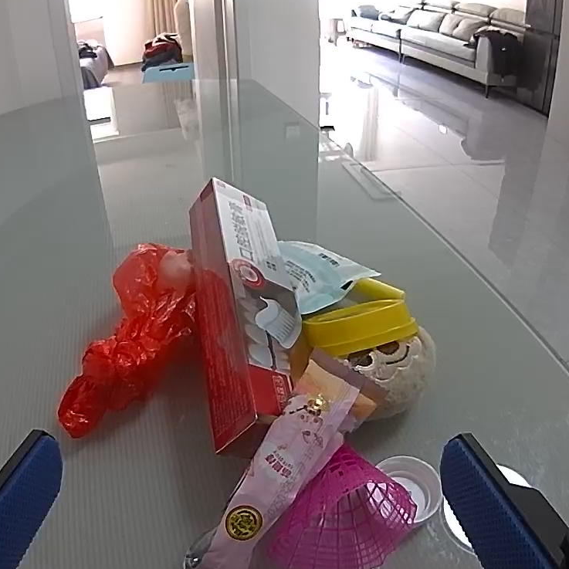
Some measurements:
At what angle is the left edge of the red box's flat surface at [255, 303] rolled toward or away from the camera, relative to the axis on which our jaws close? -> Toward by 34°.
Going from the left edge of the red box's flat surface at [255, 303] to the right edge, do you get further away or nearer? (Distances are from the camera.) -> Further away.
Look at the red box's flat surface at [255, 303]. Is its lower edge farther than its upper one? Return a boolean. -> False
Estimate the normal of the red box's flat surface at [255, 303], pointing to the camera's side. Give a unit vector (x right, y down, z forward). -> (0.61, -0.66, -0.45)
